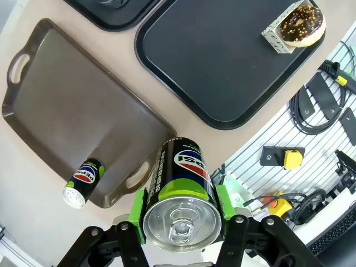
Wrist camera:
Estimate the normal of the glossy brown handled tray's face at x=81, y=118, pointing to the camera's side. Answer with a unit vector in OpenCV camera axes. x=-0.04, y=0.37, z=-0.93
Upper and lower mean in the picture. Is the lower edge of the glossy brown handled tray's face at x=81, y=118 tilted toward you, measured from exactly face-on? no
